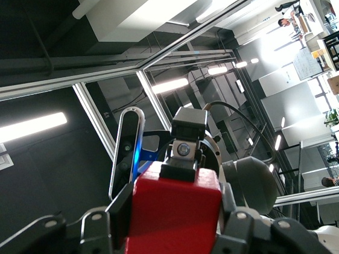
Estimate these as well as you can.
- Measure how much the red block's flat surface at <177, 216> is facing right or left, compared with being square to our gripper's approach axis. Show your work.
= Normal (right, down, forward): (-0.18, 0.07, -0.98)
Fingers: (0.10, -0.19, 0.98)
Result: left by 5 degrees
